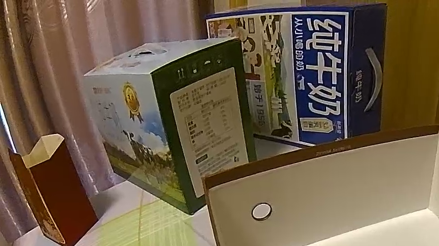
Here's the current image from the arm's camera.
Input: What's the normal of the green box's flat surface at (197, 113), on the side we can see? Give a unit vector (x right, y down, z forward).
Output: x=0.58, y=0.19, z=-0.79
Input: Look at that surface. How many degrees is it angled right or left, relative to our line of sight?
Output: 33° right
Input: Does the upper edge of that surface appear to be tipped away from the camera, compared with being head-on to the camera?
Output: no
